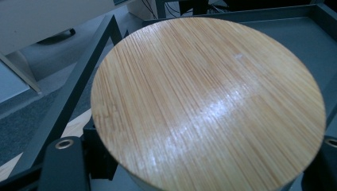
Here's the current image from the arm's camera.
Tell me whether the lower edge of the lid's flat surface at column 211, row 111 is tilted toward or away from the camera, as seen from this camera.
Toward.
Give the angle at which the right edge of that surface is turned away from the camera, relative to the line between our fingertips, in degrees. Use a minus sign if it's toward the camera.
-4
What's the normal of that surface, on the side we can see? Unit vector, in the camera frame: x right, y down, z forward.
x=-0.06, y=-0.56, z=-0.82
